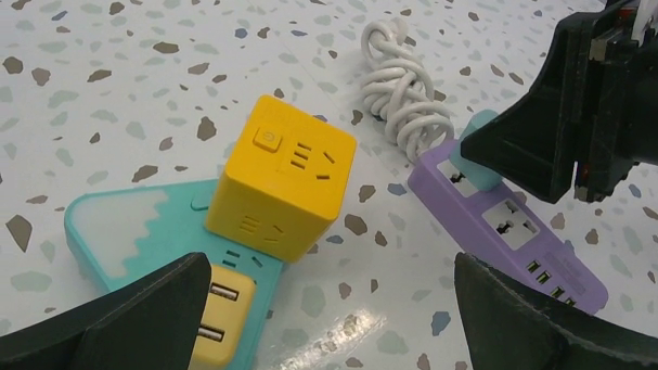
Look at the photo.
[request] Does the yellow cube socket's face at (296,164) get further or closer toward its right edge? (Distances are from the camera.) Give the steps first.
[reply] Normal (right, down, forward): [0.38, -0.49, -0.79]
Result: Further.
